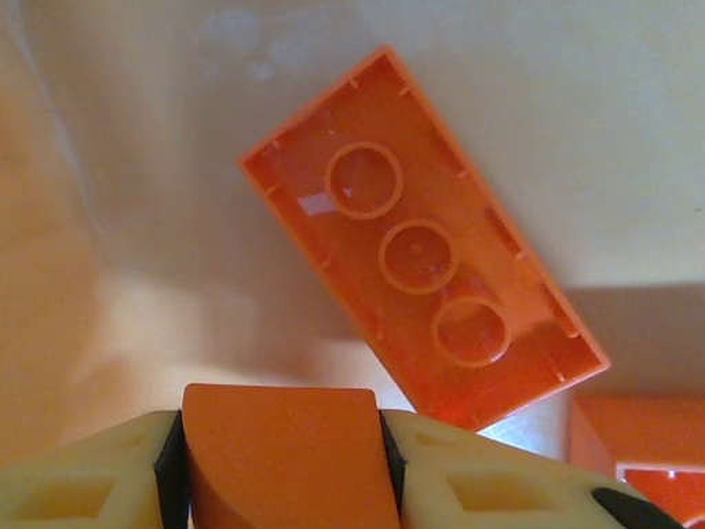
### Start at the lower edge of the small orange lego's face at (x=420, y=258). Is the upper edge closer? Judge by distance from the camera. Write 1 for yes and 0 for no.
1

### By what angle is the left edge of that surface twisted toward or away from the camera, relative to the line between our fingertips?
Away by 14°.

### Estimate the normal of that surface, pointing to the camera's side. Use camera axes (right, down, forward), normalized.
[-0.10, 0.30, -0.95]

